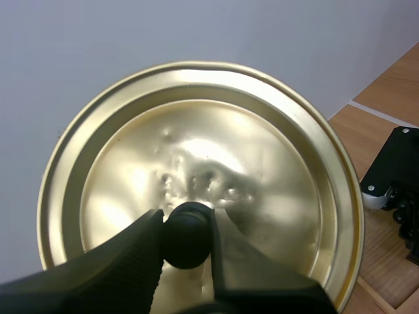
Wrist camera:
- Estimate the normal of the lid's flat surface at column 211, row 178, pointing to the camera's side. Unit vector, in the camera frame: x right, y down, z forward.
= [-0.12, -0.01, -0.99]
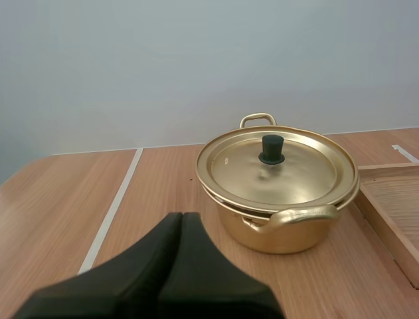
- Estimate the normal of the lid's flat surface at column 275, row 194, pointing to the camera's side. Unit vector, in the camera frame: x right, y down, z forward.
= [-0.08, -0.84, -0.53]
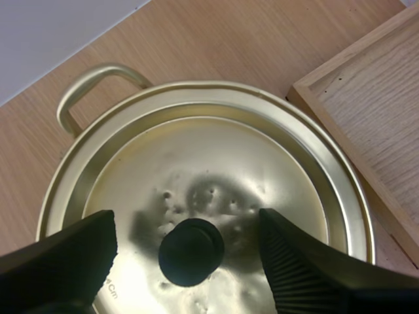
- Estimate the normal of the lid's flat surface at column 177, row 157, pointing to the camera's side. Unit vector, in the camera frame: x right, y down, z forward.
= [-0.12, -0.22, -0.97]
